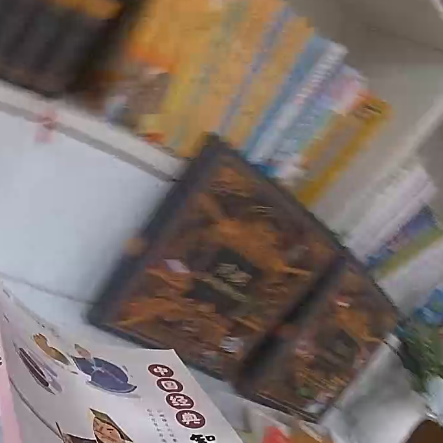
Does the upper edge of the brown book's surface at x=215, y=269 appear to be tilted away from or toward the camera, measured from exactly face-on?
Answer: toward
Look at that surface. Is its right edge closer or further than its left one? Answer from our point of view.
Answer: further
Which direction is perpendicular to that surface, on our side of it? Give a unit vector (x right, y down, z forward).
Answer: x=0.33, y=0.39, z=-0.86
